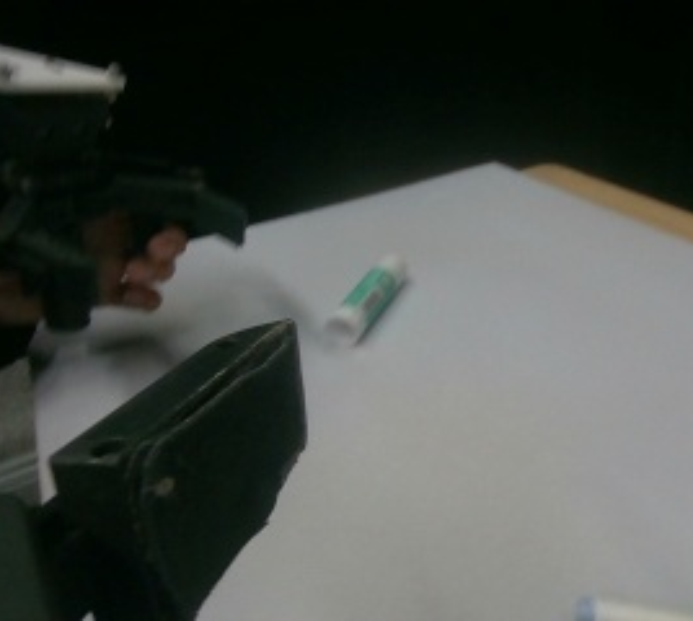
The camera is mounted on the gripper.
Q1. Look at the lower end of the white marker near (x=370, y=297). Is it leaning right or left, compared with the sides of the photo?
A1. Left.

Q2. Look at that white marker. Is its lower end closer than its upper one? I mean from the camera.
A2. Yes.

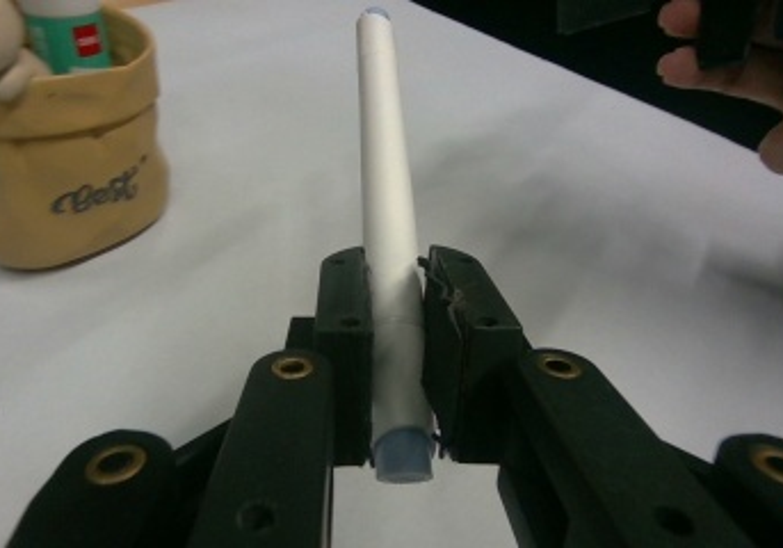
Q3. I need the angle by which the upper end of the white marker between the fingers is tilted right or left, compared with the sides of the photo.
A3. 4° left.

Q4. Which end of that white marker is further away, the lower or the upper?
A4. Upper.

